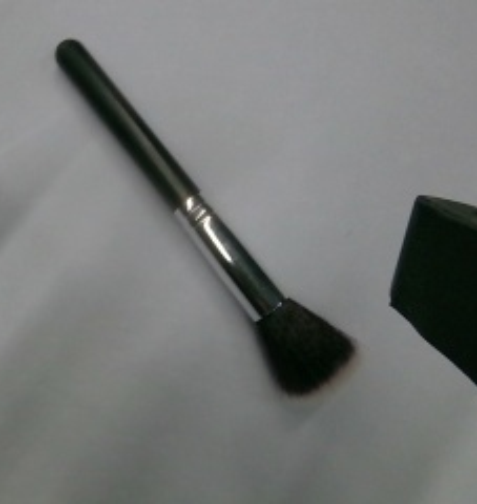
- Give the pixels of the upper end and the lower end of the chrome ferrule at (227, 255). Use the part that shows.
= (184, 201) and (271, 311)
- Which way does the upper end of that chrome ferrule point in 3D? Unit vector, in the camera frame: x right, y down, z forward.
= [-0.62, -0.78, 0.09]
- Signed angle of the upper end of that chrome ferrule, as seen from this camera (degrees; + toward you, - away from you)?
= -6
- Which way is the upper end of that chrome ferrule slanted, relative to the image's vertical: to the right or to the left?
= Left
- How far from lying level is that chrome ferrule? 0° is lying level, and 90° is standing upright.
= 6°
